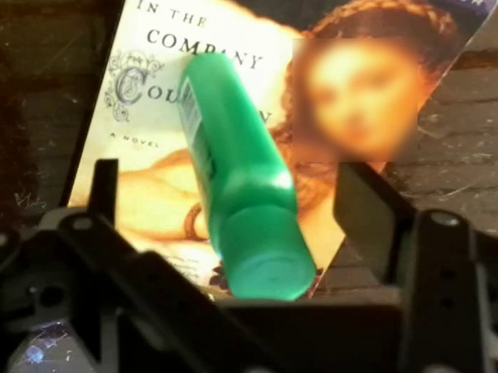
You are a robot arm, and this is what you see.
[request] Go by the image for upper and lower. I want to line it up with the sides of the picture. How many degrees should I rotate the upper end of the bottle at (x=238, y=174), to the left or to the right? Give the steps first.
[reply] Ends: upper (x=199, y=54); lower (x=280, y=303)
Result: Turn it 18 degrees right.
